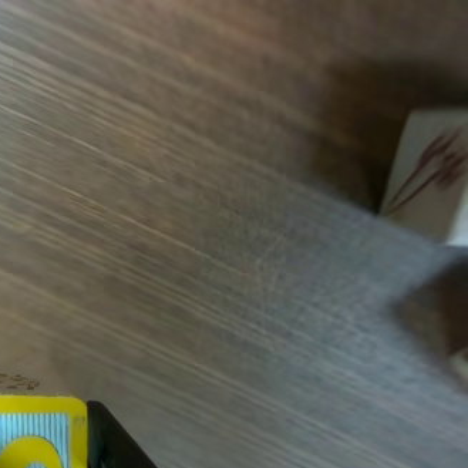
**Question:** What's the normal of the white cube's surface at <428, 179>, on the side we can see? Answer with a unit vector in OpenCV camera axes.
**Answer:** [-0.96, -0.12, -0.25]

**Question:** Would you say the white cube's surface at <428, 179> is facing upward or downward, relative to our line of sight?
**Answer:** upward

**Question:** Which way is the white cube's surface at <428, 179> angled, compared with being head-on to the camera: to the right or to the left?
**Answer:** to the left

